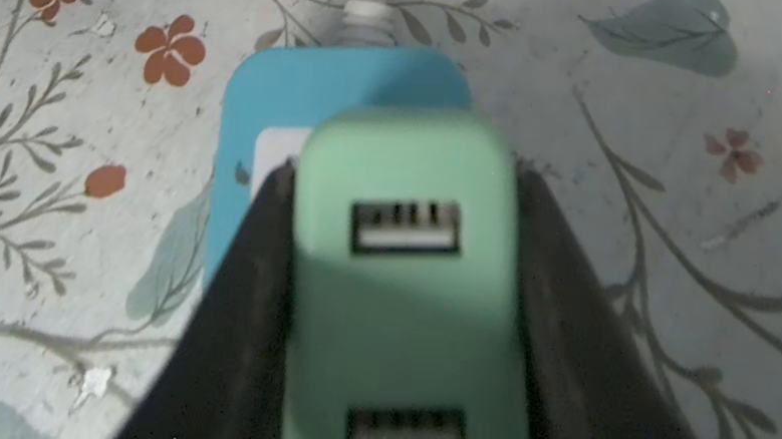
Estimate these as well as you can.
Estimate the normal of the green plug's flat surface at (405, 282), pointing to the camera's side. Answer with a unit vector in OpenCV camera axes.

(-0.04, 0.21, -0.98)

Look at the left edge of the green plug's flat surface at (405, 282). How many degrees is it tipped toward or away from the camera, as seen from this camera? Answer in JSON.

{"direction": "away", "degrees": 1}

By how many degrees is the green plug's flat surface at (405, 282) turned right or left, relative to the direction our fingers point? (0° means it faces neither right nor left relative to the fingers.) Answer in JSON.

{"direction": "left", "degrees": 2}

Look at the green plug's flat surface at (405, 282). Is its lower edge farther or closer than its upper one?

farther

